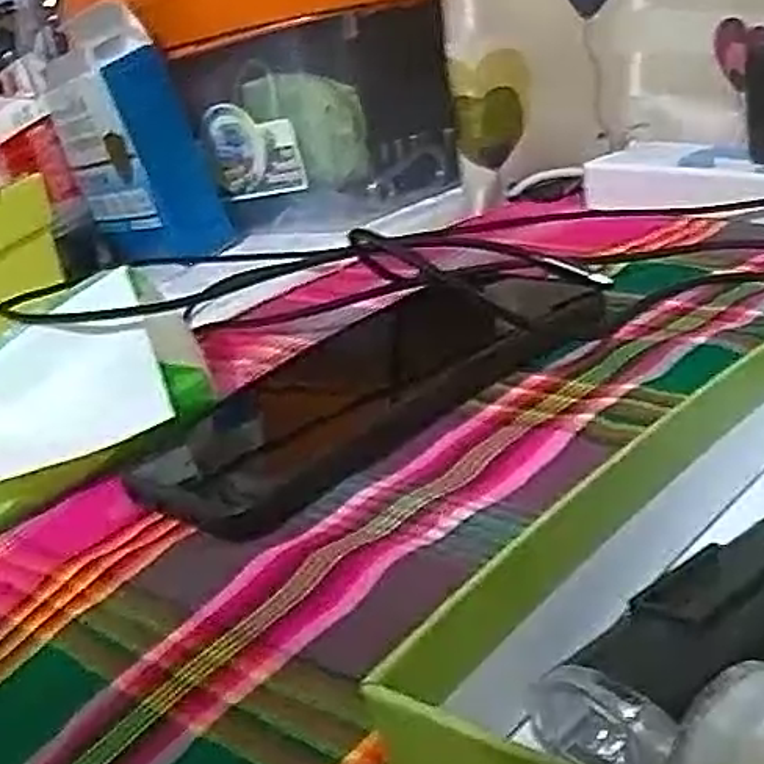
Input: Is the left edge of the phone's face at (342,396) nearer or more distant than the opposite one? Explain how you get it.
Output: Normal (right, down, forward): [-0.23, -0.89, -0.39]
Result: more distant
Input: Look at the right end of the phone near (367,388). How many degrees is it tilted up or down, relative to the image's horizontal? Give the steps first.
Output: Ends: right (598,271); left (149,528)
Result: up by 30°
